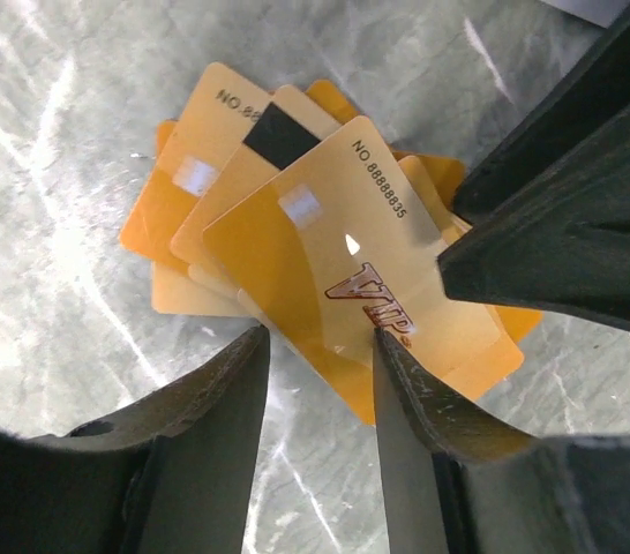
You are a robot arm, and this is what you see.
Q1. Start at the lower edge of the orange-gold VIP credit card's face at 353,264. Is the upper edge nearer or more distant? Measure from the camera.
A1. nearer

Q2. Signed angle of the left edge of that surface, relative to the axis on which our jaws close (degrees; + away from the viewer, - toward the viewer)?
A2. -12

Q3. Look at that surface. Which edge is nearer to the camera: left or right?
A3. left

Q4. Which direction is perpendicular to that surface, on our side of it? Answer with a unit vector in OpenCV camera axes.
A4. [0.15, 0.35, -0.92]

